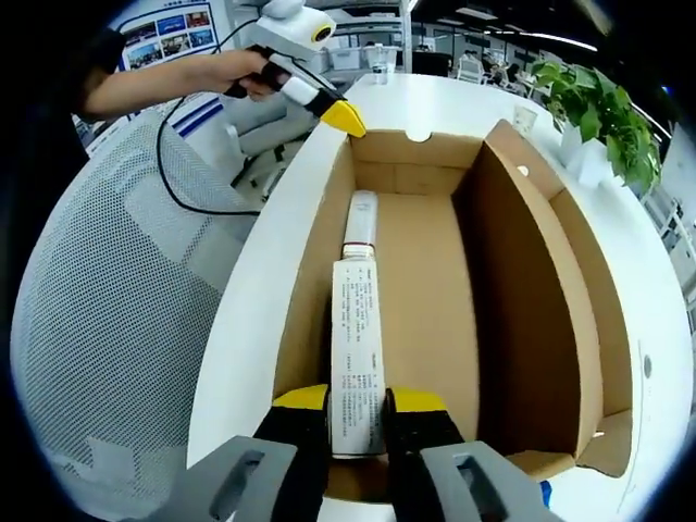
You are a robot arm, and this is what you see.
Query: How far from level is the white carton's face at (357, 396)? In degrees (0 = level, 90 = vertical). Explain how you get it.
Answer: Normal (right, down, forward): [-0.02, -0.60, -0.80]
Up: [-0.12, -0.59, -0.80]
Result: 6 deg
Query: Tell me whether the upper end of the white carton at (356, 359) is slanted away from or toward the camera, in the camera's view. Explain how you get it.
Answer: Ends: upper (355, 259); lower (358, 457)
Axis, lower to upper (right, down, forward): [0.01, -0.81, 0.59]
Result: away from the camera
